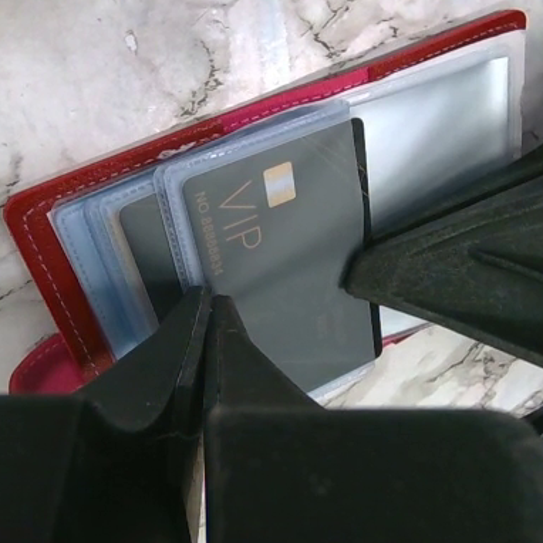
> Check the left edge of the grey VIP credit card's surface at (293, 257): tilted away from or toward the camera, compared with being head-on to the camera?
toward
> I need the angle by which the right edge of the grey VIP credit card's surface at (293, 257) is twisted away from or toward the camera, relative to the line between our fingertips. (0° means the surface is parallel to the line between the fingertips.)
away by 23°
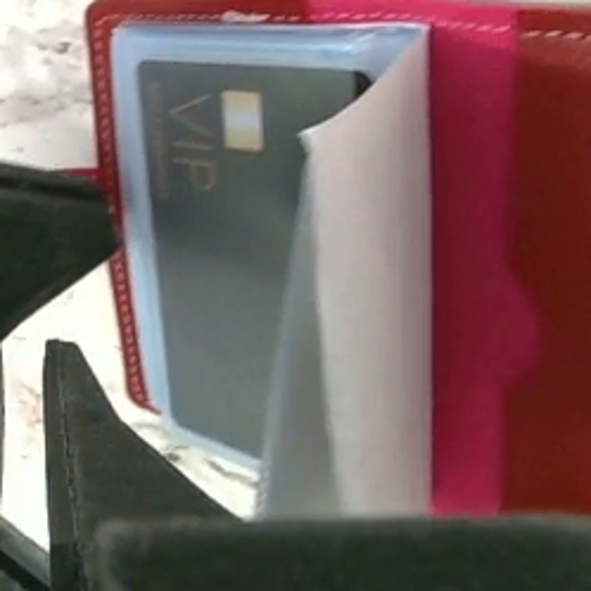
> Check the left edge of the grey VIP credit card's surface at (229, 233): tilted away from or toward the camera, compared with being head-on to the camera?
away
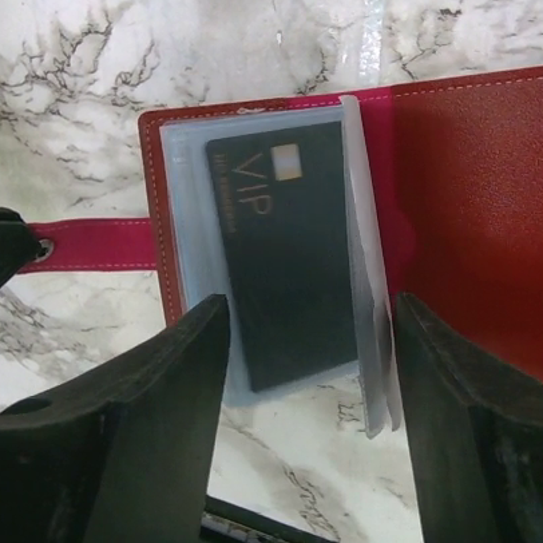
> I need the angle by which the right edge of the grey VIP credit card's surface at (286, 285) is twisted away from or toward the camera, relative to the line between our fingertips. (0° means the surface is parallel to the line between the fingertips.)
away by 5°
